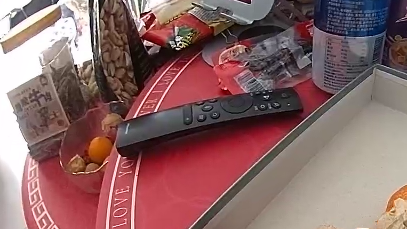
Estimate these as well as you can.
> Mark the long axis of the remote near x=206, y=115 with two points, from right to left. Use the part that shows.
x=301, y=95 and x=114, y=140
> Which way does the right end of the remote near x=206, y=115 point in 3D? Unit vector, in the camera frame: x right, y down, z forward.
[0.98, -0.20, -0.03]
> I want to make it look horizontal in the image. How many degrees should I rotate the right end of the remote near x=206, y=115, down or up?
turn it down by 13°
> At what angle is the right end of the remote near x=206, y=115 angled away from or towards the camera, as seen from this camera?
towards by 1°
